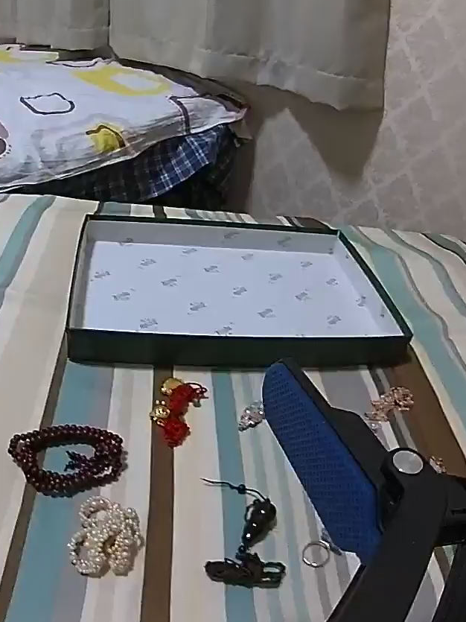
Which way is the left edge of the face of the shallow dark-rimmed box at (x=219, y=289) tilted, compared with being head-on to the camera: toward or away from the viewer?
Toward

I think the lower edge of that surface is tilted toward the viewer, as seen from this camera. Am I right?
Yes

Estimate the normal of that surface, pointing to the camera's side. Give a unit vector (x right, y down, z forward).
x=0.20, y=-0.78, z=-0.59

